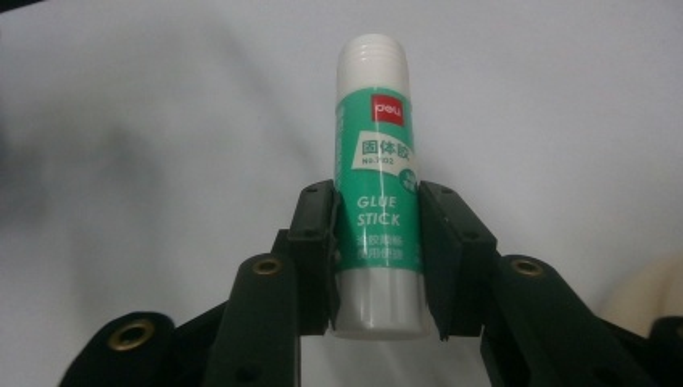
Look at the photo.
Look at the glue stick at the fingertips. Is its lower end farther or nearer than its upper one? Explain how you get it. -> Ends: lower [384, 339]; upper [368, 34]
Axis, upper to lower (right, down, forward): (0.00, 0.90, -0.43)
Result: Nearer.
